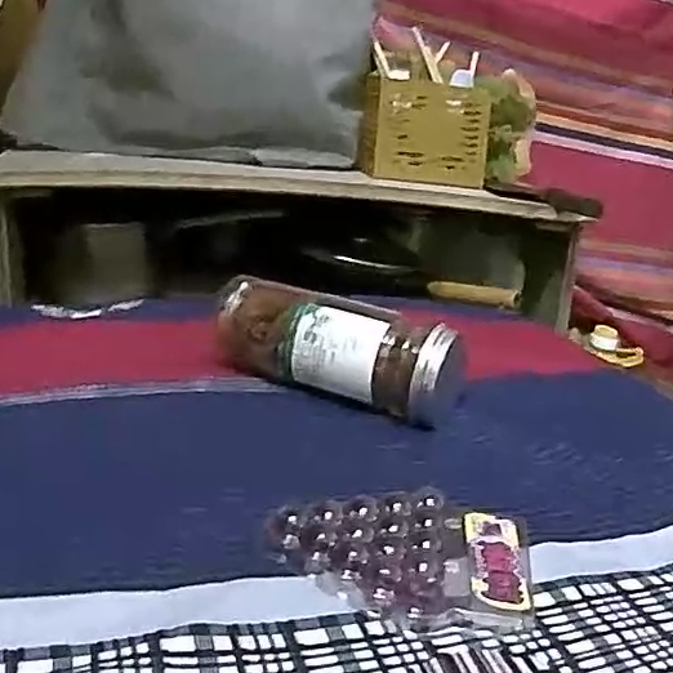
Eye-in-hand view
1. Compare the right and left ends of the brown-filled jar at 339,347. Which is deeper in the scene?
Left.
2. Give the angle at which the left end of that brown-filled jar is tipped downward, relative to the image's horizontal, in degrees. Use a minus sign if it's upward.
-17
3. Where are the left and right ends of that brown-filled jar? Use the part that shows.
215,310 and 461,387
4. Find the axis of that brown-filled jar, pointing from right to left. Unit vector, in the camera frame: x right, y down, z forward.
(-0.86, -0.26, 0.43)
